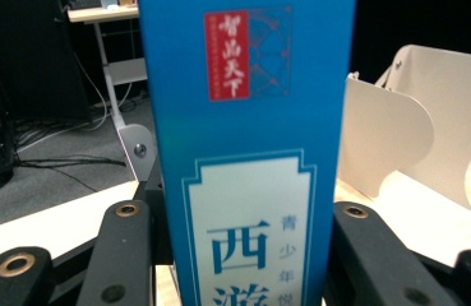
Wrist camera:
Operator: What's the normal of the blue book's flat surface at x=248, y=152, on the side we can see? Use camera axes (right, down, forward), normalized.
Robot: x=0.16, y=0.38, z=-0.91
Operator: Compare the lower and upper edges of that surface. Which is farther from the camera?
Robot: the lower edge
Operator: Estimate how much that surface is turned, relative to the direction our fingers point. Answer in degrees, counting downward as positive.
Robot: 4
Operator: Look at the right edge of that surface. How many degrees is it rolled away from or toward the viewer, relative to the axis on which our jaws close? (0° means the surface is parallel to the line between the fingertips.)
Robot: 3° away from the viewer
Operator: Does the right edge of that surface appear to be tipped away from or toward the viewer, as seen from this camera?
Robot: away from the viewer
